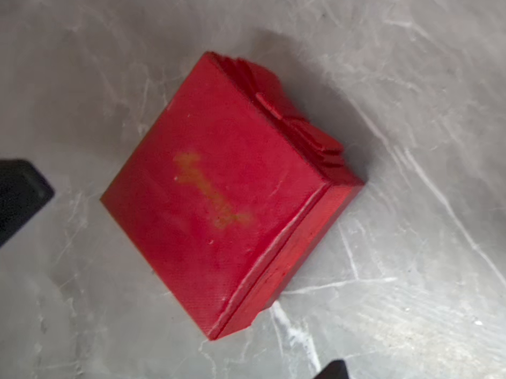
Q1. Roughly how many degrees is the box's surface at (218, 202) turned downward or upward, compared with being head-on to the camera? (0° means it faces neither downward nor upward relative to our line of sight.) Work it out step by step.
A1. Normal (right, down, forward): (-0.69, 0.00, -0.72)
Result: 2 degrees down.

